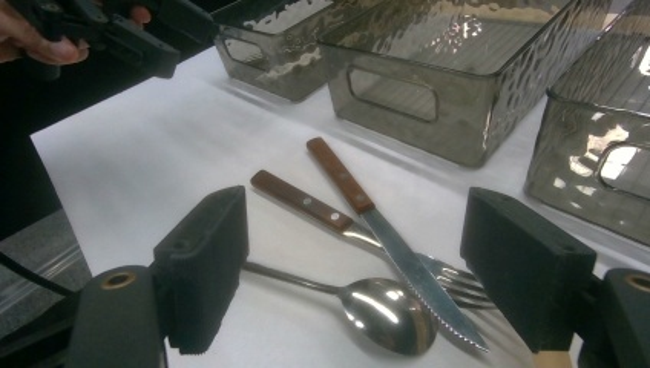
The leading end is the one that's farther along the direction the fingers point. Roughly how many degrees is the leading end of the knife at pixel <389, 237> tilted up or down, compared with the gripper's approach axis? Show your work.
Ends: upper <311, 139>; lower <481, 355>
Axis, lower to upper (right, down, forward): [-0.42, -0.60, 0.68]
Fingers: [-0.01, -0.31, 0.95]
Result: Up by 23 degrees.

